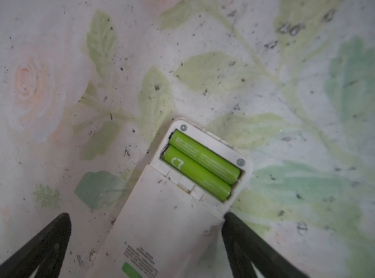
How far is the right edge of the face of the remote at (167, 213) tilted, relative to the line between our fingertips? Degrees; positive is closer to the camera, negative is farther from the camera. 17
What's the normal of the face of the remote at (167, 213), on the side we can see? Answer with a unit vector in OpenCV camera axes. [-0.03, 0.01, -1.00]
